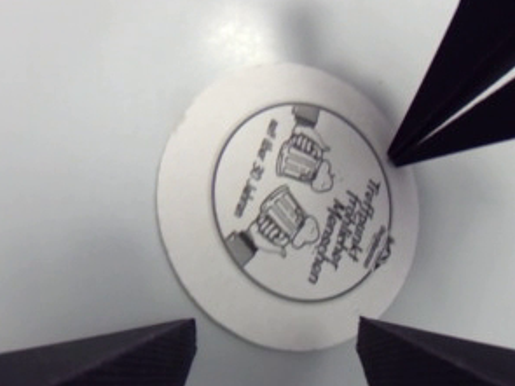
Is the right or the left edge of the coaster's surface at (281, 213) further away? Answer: right
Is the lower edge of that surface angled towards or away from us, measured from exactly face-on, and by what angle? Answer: towards by 7 deg
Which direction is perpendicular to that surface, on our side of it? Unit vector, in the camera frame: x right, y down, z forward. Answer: (0.36, -0.16, -0.92)
